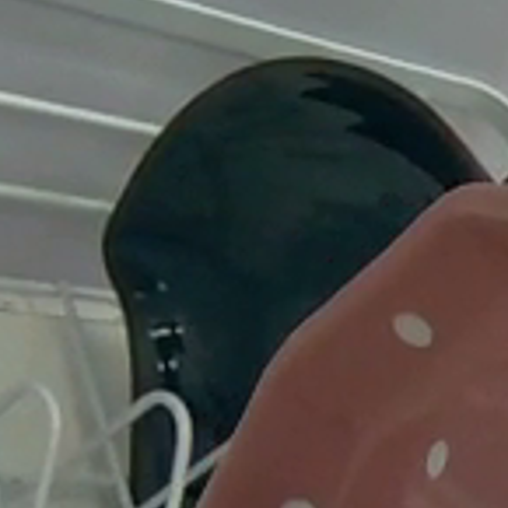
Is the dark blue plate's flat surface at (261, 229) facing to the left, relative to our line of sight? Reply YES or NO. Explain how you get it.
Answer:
Normal (right, down, forward): (-0.84, -0.05, -0.53)
Result: YES
